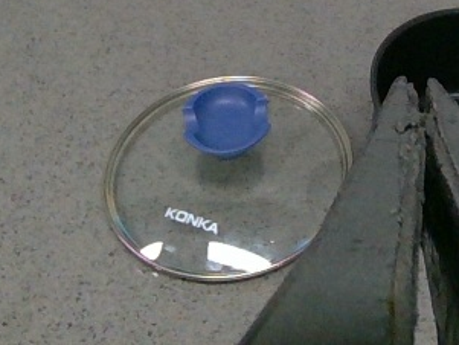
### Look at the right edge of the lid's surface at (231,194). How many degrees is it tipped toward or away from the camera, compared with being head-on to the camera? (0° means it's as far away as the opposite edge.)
Toward by 5 degrees.

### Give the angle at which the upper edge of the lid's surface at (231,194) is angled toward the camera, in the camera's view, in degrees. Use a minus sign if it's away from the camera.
-38

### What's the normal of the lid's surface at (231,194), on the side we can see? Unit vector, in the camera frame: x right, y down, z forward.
x=-0.06, y=-0.64, z=-0.76

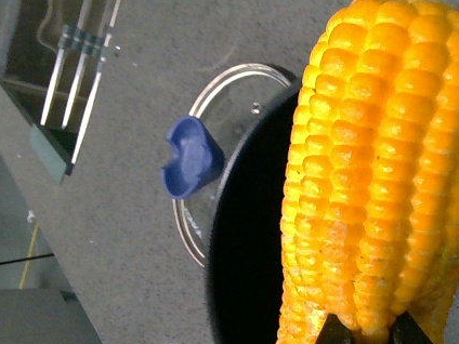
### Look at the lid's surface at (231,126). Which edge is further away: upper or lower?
Upper.

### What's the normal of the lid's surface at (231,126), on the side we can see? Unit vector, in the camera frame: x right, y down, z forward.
x=-0.80, y=-0.17, z=-0.58

